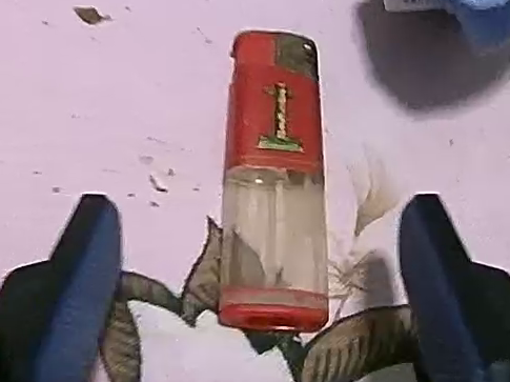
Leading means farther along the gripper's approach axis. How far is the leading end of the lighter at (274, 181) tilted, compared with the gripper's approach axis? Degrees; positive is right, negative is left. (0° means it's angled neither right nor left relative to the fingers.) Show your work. Ends: upper (269, 30); lower (278, 331)
Axis, lower to upper (right, down, forward): [-0.01, -0.86, 0.51]
Fingers: [-0.01, -0.47, 0.88]
Result: 0
